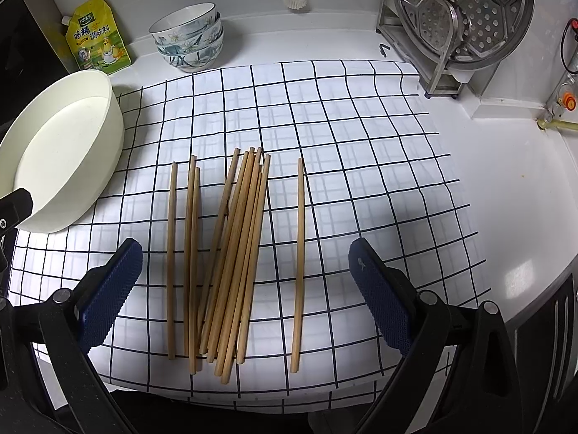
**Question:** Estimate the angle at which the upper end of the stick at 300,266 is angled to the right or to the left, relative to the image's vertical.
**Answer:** 2° to the right

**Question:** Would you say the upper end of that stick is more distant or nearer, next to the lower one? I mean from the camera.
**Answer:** More distant

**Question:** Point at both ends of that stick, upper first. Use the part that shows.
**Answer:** 300,157 and 293,372

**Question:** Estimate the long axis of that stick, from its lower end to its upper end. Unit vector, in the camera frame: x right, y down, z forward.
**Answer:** [0.01, -0.94, 0.35]

